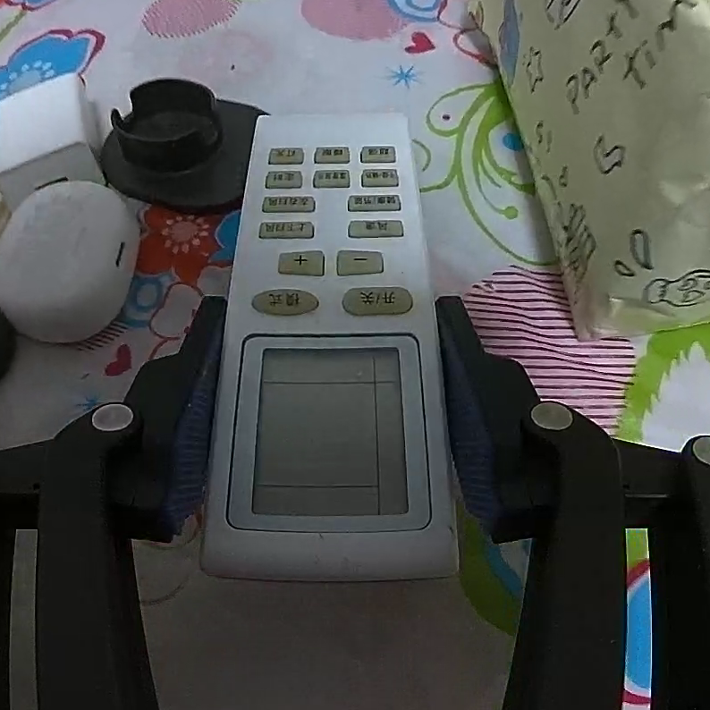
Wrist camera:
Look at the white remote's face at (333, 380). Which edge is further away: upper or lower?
The upper edge.
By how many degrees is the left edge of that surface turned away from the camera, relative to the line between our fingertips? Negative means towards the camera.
3
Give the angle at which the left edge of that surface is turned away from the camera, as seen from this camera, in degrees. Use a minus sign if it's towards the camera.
3
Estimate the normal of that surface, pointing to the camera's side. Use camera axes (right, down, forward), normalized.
x=-0.01, y=-0.44, z=-0.90
